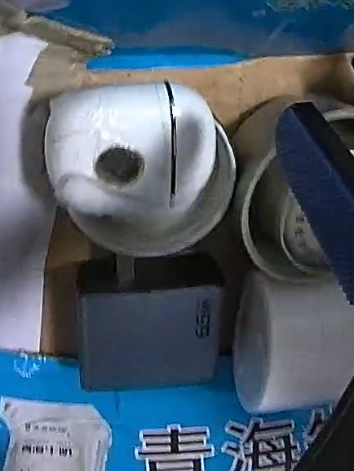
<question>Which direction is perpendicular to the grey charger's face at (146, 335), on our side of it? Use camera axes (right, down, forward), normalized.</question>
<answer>(0.16, 0.38, -0.91)</answer>
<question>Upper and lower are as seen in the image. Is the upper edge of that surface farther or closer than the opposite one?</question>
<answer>closer</answer>
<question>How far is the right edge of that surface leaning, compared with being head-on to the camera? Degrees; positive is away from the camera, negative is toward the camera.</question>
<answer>7</answer>
